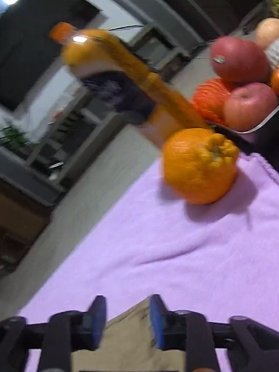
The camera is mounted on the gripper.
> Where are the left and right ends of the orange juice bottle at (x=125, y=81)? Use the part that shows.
(x=53, y=27) and (x=190, y=144)
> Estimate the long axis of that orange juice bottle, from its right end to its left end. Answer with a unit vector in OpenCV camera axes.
(-0.71, -0.61, -0.34)
